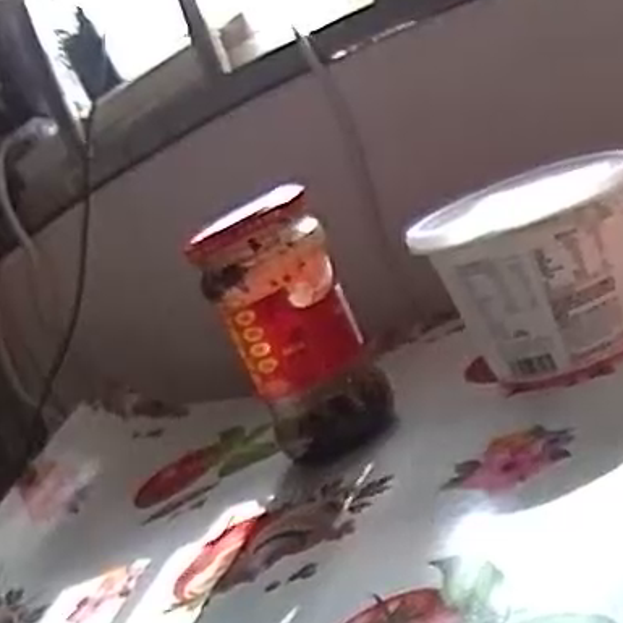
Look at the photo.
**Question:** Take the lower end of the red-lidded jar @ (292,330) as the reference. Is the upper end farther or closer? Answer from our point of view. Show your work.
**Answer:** Ends: upper (239,206); lower (350,453)
Axis, lower to upper (right, down, forward): [-0.42, -0.89, -0.18]
Result: Closer

